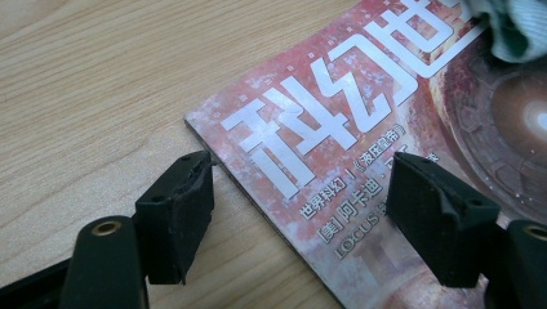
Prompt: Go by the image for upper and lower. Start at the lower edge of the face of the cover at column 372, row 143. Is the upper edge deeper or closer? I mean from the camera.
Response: Deeper

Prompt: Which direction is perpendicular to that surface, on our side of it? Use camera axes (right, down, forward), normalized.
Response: (0.06, -0.38, -0.92)

